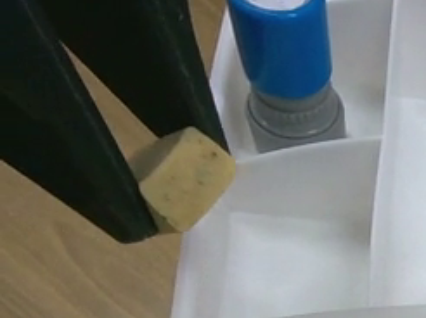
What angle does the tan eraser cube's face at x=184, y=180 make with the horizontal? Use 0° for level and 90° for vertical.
61 deg
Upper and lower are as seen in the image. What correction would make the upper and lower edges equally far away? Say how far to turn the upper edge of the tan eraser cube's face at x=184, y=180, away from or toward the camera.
turn it away from the camera by 6 deg
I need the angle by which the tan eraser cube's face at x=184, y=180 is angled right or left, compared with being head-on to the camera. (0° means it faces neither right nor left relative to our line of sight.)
right by 32 deg
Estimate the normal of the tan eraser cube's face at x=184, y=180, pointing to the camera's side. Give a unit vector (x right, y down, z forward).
x=0.55, y=0.08, z=-0.83
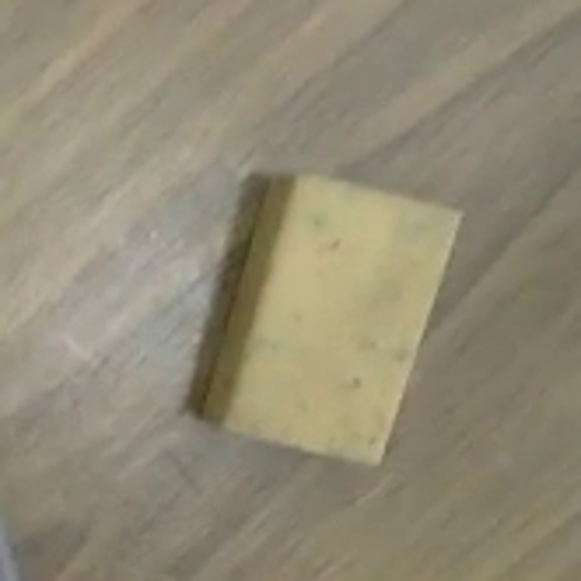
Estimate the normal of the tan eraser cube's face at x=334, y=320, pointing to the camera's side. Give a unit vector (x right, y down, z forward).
x=0.30, y=0.06, z=-0.95
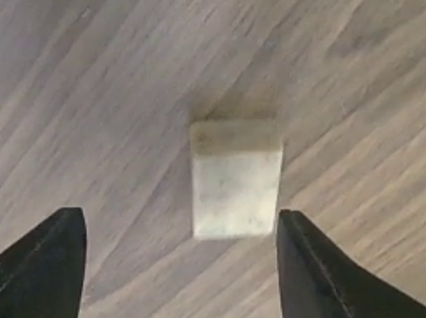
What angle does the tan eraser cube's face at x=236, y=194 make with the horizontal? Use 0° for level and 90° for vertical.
1 deg
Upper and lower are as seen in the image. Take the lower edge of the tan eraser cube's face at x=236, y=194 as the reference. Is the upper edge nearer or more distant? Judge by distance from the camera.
nearer
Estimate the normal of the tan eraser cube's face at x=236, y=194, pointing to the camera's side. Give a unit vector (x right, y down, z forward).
x=0.08, y=0.71, z=-0.70
